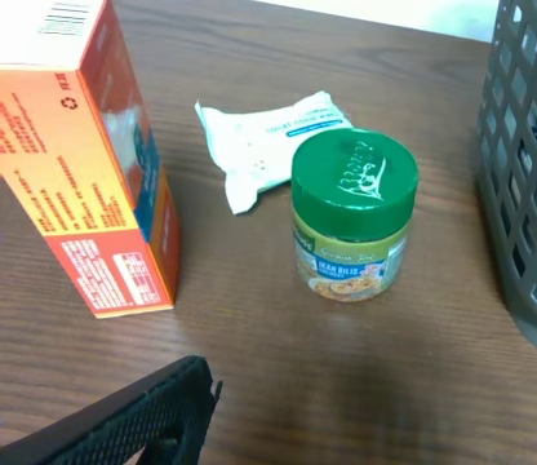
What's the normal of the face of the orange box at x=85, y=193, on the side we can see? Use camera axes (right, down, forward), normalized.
x=0.09, y=0.73, z=-0.68
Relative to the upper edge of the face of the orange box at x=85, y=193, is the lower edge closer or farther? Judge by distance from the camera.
farther
